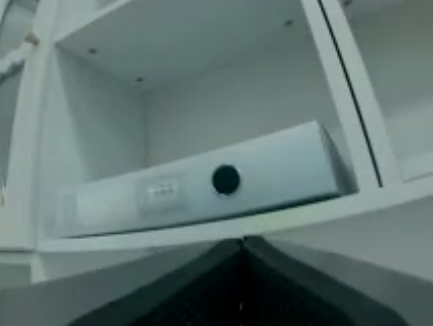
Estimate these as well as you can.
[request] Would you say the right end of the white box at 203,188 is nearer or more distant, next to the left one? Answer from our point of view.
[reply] Nearer
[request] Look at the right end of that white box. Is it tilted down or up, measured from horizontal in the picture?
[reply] Up
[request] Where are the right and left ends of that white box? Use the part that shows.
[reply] 345,155 and 51,213
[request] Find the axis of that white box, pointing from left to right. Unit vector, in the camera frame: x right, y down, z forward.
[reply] (0.88, -0.21, -0.43)
